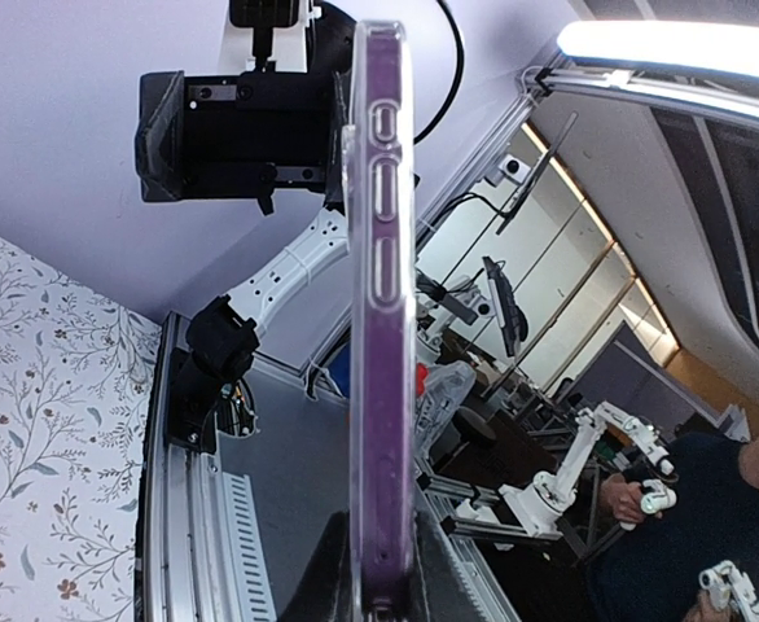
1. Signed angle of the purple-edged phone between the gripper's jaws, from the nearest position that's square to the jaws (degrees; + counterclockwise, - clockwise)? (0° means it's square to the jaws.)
0
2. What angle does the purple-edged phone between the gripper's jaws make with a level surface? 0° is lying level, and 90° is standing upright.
47°.
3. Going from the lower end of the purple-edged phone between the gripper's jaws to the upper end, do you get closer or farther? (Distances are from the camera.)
Farther.
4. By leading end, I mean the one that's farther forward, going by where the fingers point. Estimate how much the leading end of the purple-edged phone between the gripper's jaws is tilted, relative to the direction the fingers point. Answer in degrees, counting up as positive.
57
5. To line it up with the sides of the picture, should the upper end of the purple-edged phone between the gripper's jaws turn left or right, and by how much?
Turn it right by 1°.
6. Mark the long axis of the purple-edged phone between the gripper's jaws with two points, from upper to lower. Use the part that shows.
(379, 22) and (385, 618)
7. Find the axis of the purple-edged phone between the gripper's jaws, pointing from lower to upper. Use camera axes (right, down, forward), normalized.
(-0.01, -0.99, 0.13)
